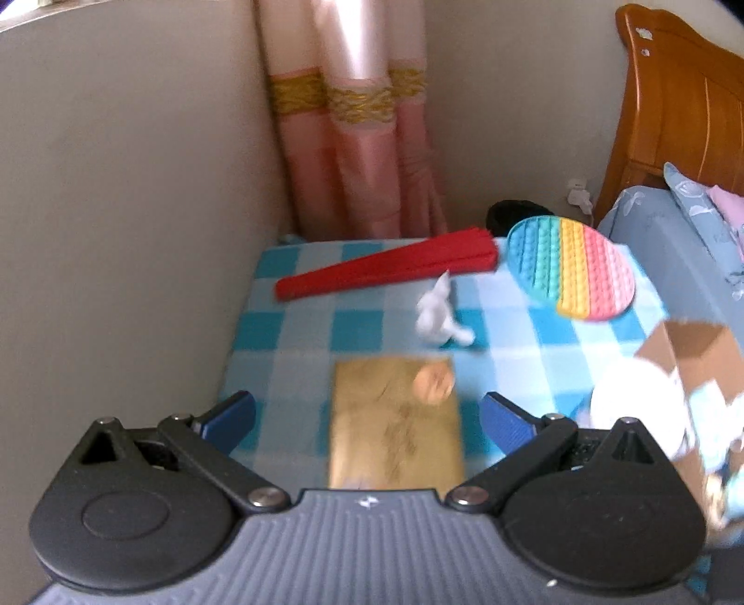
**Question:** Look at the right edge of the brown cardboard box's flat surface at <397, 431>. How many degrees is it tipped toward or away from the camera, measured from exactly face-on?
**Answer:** 0 deg

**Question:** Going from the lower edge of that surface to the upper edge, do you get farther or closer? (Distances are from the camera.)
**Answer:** Farther

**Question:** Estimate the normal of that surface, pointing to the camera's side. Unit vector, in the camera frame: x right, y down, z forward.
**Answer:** [-0.06, -0.67, -0.74]

